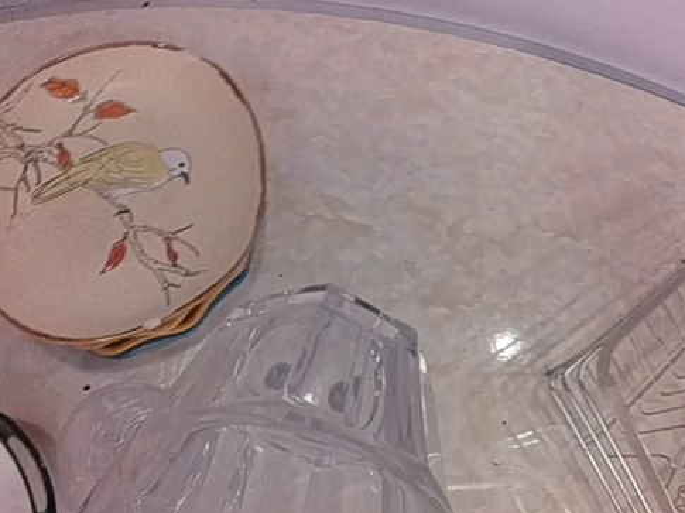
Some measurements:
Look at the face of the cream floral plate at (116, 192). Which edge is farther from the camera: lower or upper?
Upper
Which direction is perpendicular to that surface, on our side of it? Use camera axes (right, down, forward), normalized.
x=0.29, y=-0.29, z=-0.91
